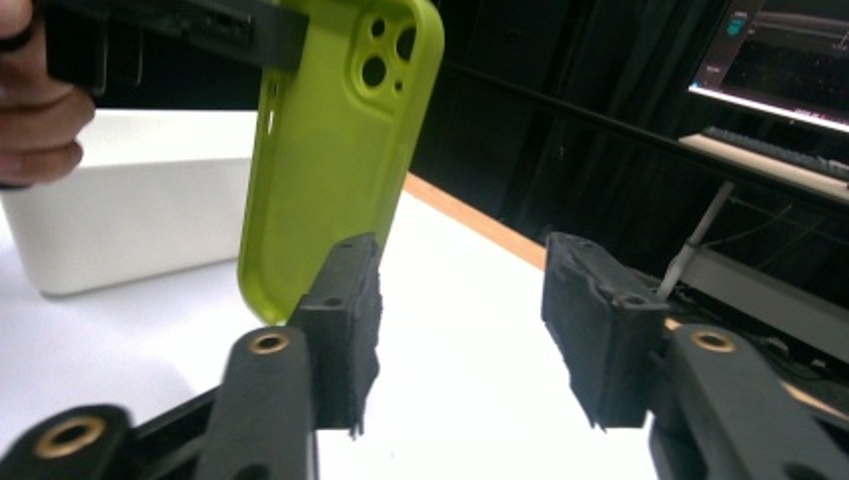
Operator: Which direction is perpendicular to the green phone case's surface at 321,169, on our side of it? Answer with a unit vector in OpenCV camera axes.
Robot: (-0.59, 0.13, -0.79)
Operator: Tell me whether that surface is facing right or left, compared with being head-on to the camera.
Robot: left
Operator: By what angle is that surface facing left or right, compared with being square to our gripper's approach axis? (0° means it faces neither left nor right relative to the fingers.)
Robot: left by 37 degrees
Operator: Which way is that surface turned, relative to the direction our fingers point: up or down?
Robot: up
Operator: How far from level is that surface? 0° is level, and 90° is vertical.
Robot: 82 degrees
